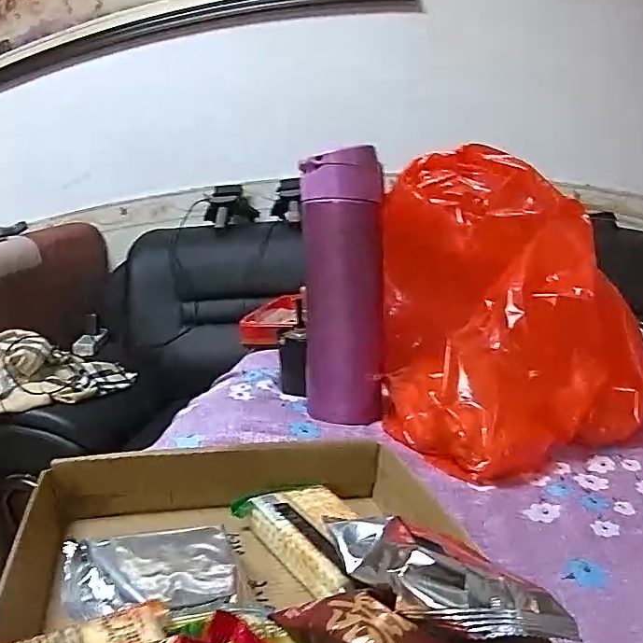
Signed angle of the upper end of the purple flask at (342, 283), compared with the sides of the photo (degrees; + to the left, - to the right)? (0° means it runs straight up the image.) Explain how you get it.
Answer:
Ends: upper (333, 145); lower (343, 423)
Result: 2
